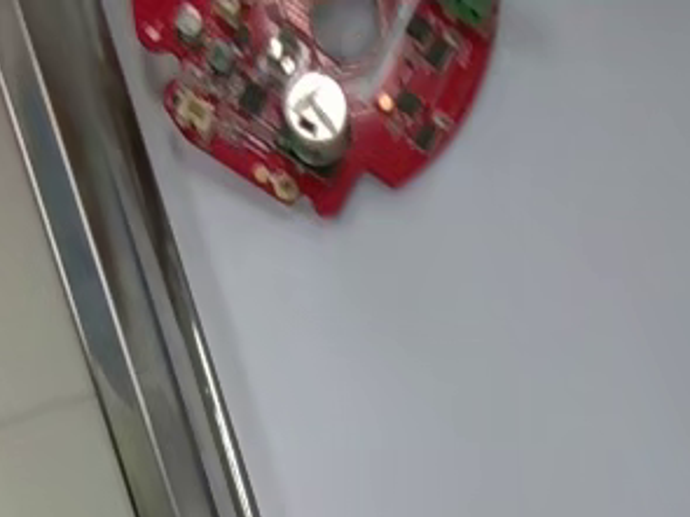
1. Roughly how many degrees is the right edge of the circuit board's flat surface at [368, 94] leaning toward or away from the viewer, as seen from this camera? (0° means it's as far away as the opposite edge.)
6° away from the viewer
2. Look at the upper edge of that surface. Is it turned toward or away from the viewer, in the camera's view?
away from the viewer
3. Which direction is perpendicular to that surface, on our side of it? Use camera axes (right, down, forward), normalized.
x=0.07, y=-0.18, z=-0.98
